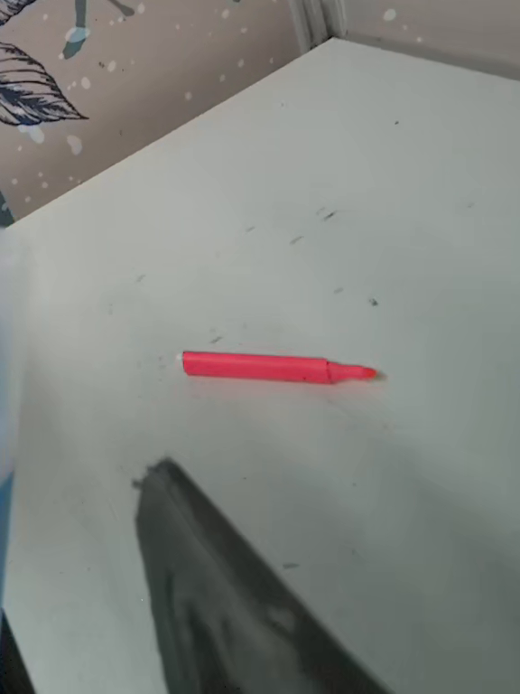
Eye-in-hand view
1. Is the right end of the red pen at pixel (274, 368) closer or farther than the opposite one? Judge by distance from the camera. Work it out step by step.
Ends: right (379, 375); left (182, 362)
Axis, left to right (right, down, forward): (0.99, -0.03, -0.17)
Result: closer
